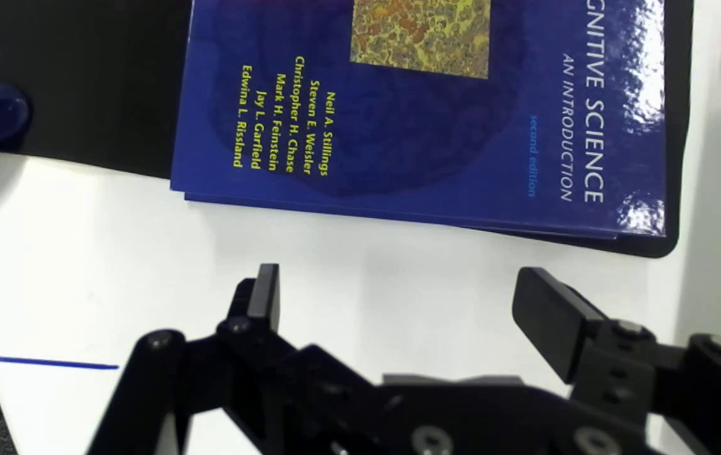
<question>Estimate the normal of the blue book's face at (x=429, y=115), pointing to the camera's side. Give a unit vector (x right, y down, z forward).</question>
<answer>x=0.21, y=-0.10, z=-0.97</answer>
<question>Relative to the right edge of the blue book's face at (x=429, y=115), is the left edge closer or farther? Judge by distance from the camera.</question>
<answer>Closer.</answer>
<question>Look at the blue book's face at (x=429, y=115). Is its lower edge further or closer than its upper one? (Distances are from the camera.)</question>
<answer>Closer.</answer>
